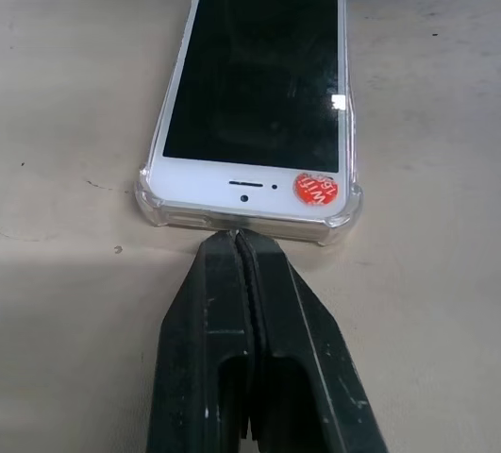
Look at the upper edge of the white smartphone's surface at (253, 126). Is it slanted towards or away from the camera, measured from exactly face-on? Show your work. Normal (right, down, forward): [0.06, -0.44, -0.89]
Result: away from the camera
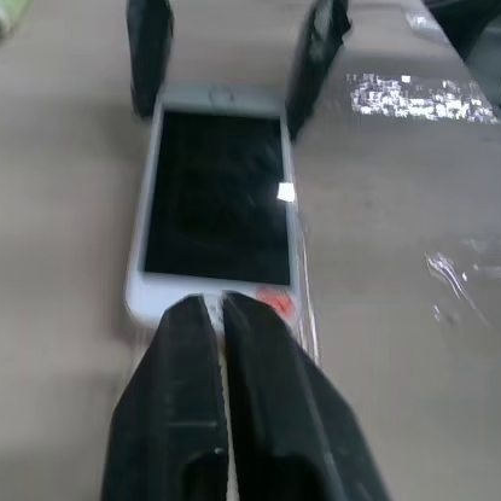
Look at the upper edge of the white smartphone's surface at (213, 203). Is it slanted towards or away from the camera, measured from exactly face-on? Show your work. Normal (right, down, forward): [0.19, -0.61, -0.77]
Result: away from the camera
